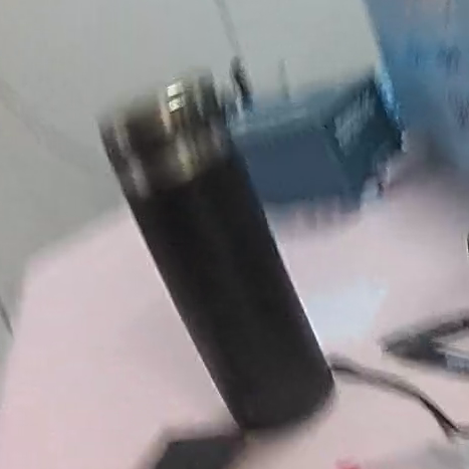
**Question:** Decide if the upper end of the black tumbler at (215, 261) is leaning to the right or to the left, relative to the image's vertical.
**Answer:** Left.

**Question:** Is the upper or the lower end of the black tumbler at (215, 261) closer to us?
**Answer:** Upper.

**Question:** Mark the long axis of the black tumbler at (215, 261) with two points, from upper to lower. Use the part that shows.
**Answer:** (145, 96) and (294, 423)

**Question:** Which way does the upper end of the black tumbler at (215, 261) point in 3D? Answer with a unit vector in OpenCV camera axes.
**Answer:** [-0.40, -0.88, -0.24]

